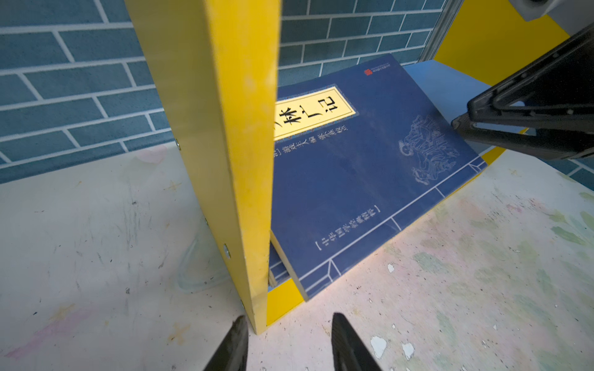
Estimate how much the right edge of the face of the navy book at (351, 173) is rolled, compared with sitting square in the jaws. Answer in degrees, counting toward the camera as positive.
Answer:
-6
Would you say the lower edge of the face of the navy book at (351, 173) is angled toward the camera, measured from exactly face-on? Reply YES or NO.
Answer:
YES
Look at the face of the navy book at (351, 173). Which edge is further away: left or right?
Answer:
Right.
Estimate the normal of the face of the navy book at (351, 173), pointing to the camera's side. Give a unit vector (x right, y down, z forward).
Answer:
[0.15, -0.53, -0.83]
